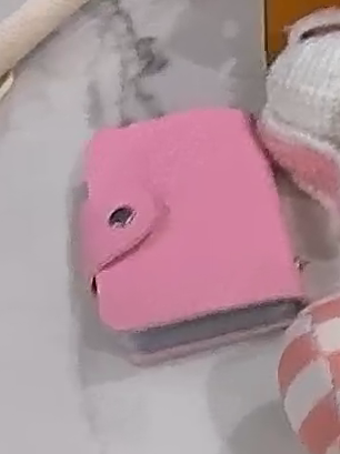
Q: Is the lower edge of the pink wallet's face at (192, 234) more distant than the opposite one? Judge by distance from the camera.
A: Nope.
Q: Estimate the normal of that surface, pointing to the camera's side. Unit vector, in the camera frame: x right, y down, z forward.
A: (-0.13, -0.66, -0.74)
